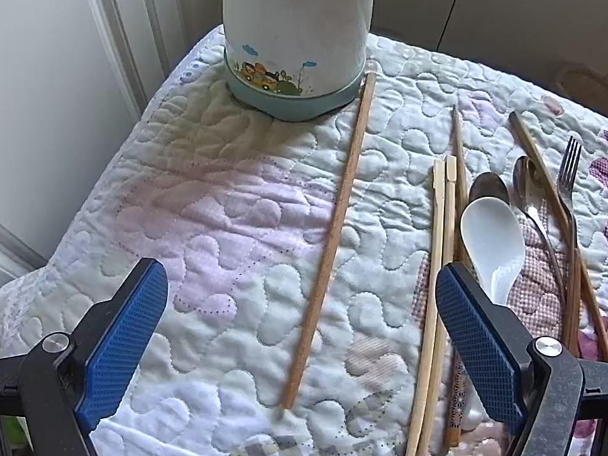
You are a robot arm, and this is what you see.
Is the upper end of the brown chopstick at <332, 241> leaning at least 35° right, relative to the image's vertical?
no
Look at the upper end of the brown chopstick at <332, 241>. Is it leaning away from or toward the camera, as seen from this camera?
away
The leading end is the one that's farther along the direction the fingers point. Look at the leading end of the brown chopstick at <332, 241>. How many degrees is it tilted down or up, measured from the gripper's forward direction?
42° up
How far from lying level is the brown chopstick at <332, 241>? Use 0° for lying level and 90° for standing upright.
1°
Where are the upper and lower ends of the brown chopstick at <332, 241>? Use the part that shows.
<372, 72> and <285, 408>
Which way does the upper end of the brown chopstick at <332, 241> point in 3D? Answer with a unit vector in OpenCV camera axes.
[0.26, -0.88, 0.40]
